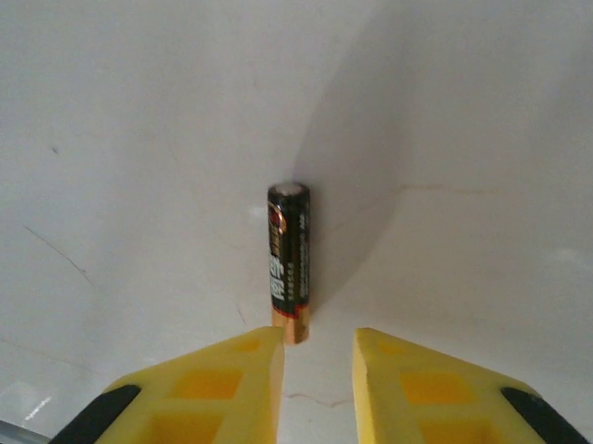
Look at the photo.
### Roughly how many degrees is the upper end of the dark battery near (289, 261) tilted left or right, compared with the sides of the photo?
Left by 2°.

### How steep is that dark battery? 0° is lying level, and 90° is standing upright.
3°.

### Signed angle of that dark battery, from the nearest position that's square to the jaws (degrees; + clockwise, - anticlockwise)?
0

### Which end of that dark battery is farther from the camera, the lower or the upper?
The lower end.

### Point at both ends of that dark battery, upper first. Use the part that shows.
(286, 182) and (291, 345)

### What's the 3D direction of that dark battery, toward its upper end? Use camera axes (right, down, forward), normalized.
[-0.02, -0.89, -0.46]

